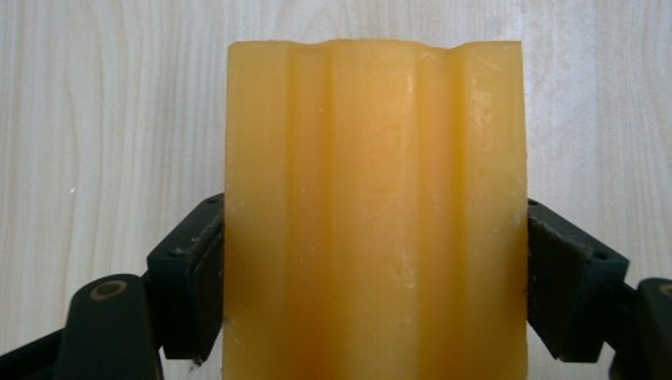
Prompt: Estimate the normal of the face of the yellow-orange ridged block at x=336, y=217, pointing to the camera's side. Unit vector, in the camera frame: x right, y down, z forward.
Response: (-0.11, -0.03, -0.99)

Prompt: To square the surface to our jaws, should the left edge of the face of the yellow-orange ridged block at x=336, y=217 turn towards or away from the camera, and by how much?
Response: turn it towards the camera by 6 degrees

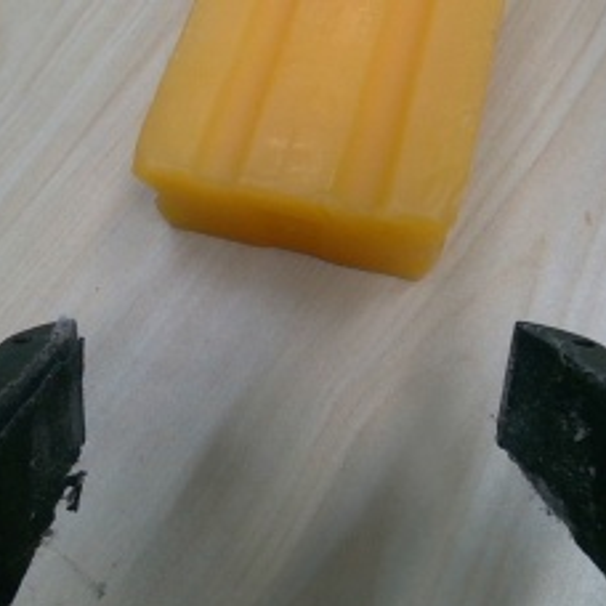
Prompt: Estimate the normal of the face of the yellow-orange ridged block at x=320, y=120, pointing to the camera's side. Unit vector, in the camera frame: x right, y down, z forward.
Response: (-0.03, -0.29, -0.96)

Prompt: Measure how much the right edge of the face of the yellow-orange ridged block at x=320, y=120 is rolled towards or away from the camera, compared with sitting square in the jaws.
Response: towards by 8 degrees

